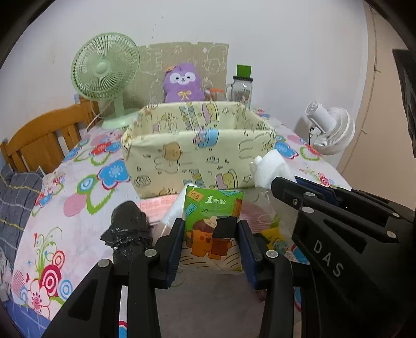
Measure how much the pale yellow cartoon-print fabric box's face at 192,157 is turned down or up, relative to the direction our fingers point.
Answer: down by 28°
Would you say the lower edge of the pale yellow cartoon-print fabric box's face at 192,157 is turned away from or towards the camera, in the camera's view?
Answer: away from the camera
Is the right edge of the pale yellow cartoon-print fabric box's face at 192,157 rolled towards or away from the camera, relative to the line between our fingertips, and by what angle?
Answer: away from the camera by 11°
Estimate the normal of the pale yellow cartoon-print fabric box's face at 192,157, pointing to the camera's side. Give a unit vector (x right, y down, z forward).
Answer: x=0.18, y=0.61, z=-0.77
